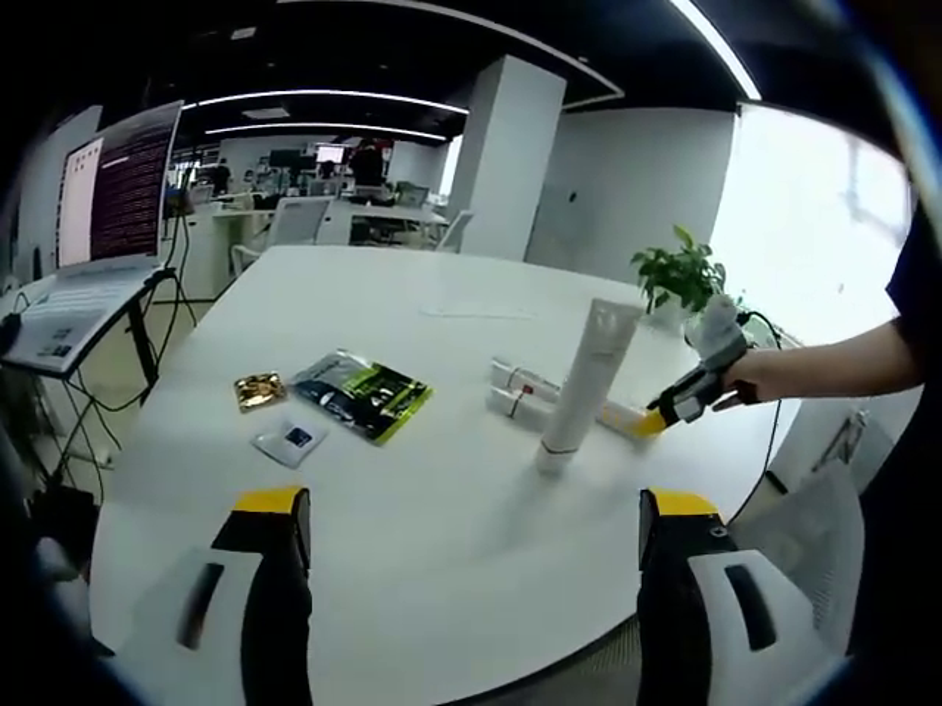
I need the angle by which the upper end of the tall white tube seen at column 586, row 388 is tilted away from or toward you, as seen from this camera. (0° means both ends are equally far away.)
toward by 29 deg
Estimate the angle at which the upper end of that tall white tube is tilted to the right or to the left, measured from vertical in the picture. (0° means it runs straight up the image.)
right by 24 deg
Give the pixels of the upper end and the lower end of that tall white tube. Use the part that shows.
column 620, row 300 and column 545, row 473
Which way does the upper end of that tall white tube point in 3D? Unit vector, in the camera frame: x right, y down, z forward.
[0.20, -0.87, -0.45]
